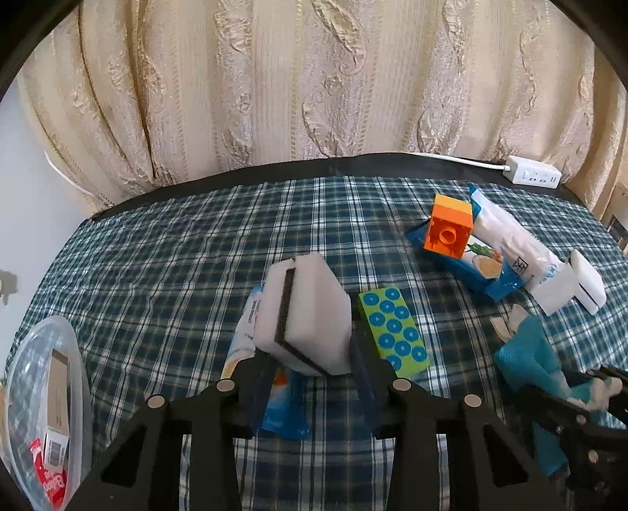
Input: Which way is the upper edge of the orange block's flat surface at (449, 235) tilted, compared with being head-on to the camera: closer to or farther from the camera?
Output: Closer
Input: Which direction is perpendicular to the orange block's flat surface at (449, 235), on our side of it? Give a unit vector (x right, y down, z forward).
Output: x=-0.46, y=0.61, z=-0.64
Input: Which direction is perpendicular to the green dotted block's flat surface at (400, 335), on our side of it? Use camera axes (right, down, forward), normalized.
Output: x=-0.09, y=-0.72, z=-0.69
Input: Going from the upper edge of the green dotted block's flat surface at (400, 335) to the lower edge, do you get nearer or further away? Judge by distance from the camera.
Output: Nearer
